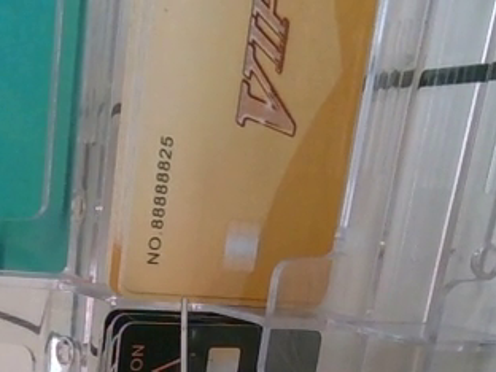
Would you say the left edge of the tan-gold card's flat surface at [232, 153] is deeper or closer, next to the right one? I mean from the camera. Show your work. Normal (right, down, forward): x=0.53, y=0.01, z=-0.85
Result: Closer.
